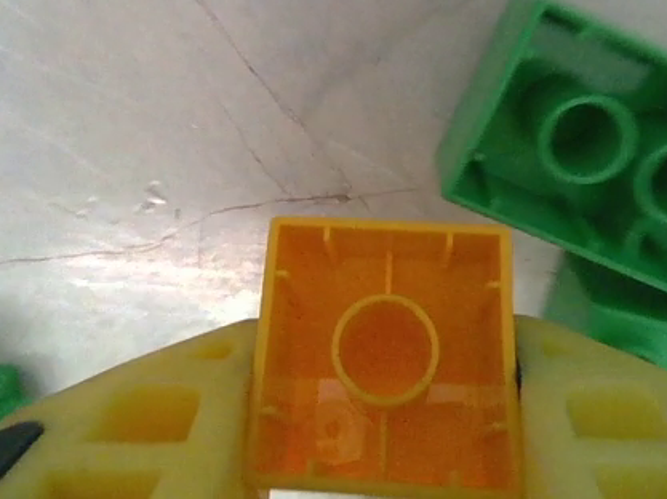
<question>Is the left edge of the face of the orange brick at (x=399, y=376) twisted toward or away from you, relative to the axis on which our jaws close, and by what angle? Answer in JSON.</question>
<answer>{"direction": "away", "degrees": 3}</answer>
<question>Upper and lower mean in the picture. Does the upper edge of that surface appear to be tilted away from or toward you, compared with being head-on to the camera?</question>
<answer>away</answer>
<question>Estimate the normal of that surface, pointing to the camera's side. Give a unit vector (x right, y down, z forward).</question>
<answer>[-0.12, -0.36, -0.93]</answer>
